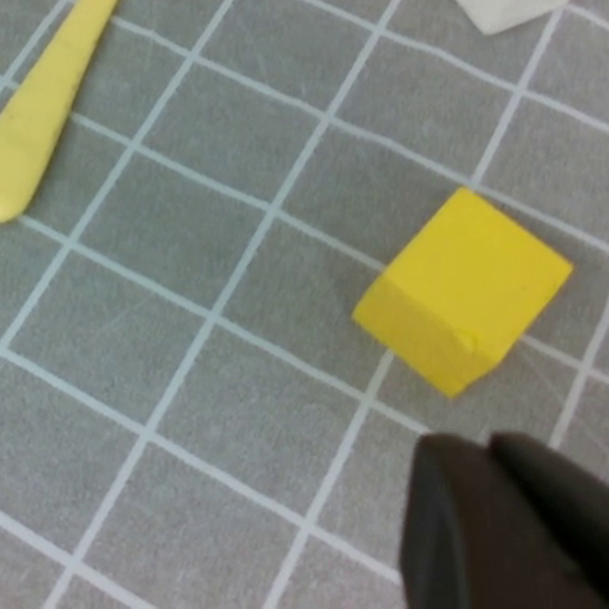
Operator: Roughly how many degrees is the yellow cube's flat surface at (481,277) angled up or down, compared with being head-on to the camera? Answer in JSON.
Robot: {"direction": "up", "degrees": 23}
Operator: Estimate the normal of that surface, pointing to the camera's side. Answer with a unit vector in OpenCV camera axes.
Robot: [0.19, -0.34, -0.92]
